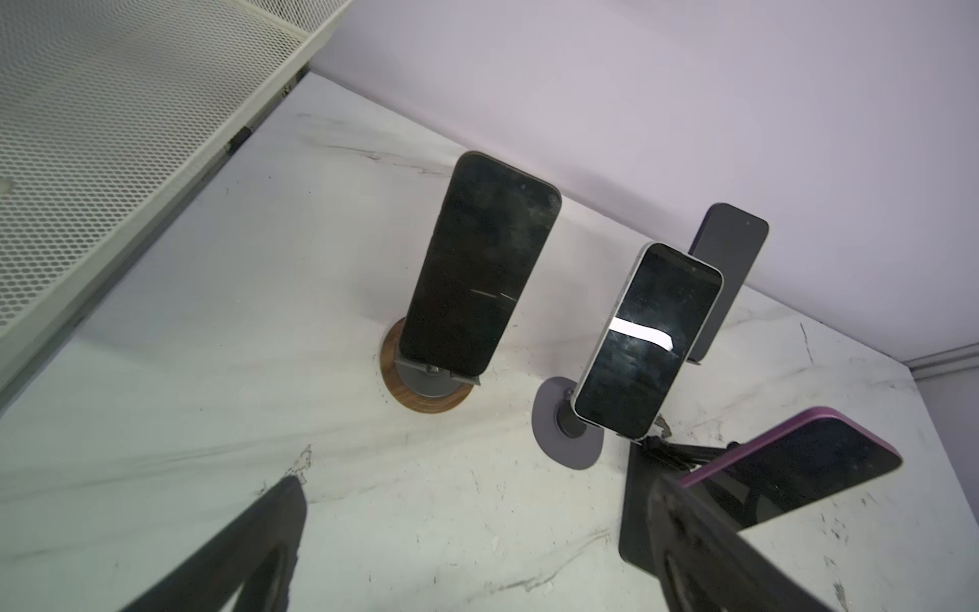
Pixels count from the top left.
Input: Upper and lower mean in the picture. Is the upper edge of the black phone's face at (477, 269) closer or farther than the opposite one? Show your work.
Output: Normal (right, down, forward): [0.08, 0.46, -0.88]
Result: Closer.
